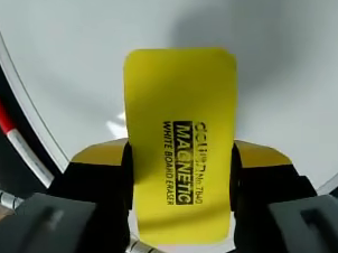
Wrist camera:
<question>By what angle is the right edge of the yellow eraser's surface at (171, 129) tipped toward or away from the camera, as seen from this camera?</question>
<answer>5° toward</answer>
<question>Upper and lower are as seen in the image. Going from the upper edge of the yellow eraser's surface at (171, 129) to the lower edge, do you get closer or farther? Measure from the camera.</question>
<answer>farther</answer>
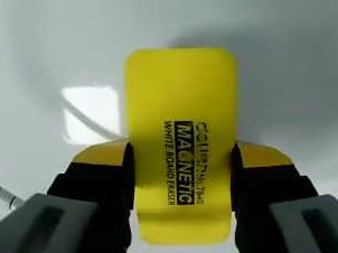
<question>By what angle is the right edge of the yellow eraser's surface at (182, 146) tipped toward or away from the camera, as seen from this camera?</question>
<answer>1° toward</answer>
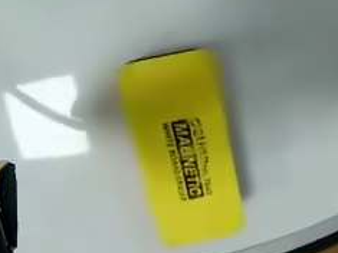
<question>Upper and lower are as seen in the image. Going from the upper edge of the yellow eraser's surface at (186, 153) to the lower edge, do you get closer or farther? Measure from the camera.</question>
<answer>farther</answer>
